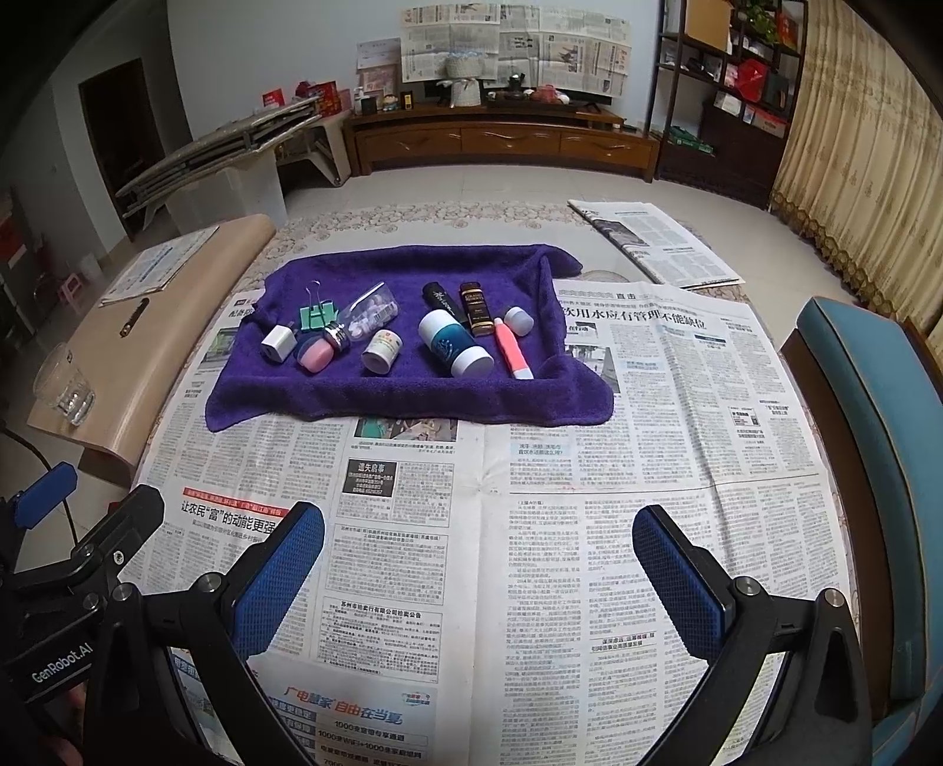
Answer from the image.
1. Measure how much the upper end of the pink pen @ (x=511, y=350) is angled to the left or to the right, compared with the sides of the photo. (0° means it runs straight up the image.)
24 deg left
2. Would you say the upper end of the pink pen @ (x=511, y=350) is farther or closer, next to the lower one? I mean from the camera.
farther
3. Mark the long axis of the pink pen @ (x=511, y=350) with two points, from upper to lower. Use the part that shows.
(x=497, y=318) and (x=525, y=382)
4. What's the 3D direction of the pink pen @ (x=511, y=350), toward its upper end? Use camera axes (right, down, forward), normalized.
(-0.23, -0.74, 0.63)
